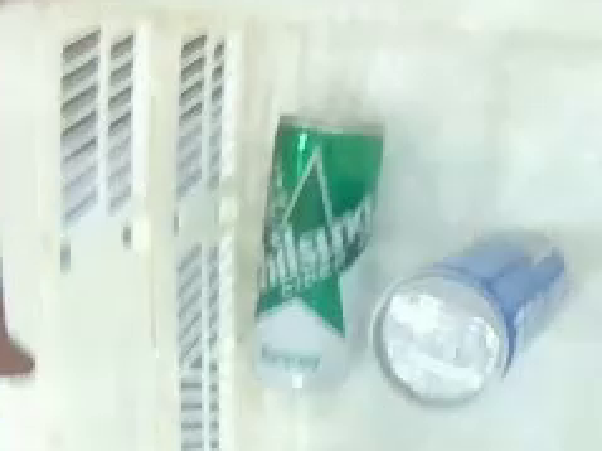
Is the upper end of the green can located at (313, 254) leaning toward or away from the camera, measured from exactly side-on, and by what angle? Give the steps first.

Ends: upper (329, 122); lower (299, 387)
Axis, lower to upper (right, down, forward): x=0.10, y=-0.97, z=-0.21
Result: 14° toward the camera

